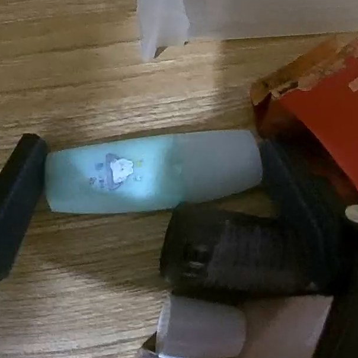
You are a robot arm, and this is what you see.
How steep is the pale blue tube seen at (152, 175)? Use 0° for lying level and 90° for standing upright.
5°
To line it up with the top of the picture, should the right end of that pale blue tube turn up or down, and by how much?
turn it down by 6°
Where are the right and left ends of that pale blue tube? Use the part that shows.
(261, 160) and (42, 182)
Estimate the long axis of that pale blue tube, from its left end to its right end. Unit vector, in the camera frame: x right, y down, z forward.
(0.99, -0.12, 0.08)
